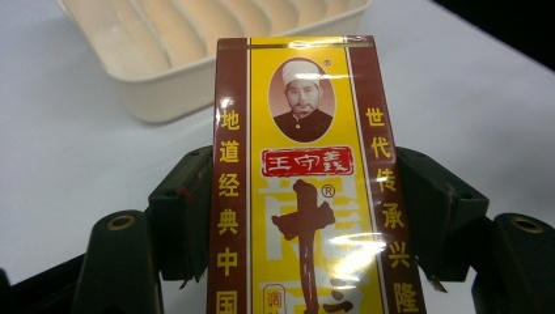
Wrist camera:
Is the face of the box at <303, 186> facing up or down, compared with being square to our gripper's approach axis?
Up.
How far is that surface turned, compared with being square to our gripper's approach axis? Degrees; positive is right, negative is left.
2
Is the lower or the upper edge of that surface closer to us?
Lower.
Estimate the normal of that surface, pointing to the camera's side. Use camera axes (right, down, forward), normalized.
(0.03, -0.33, -0.94)
